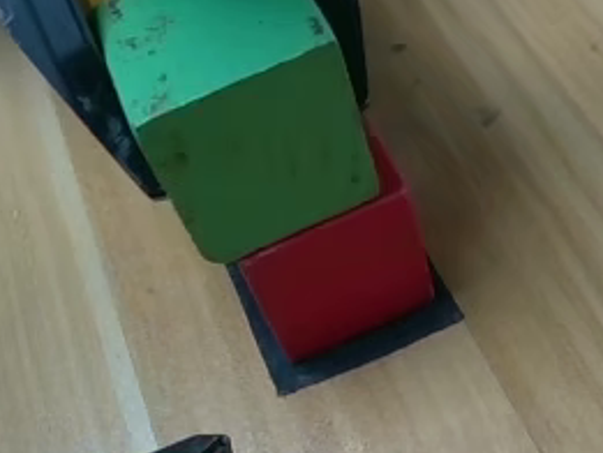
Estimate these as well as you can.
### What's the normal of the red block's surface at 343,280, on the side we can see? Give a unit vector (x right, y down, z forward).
[0.31, 0.61, -0.73]

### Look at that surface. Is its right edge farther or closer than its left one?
farther

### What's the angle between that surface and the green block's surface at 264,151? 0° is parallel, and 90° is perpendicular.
5°

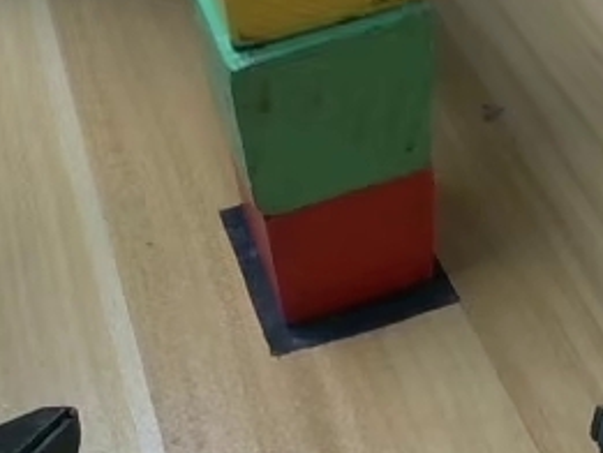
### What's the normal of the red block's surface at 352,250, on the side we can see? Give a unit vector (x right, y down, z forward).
[0.30, 0.62, -0.73]

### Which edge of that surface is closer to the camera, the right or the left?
left

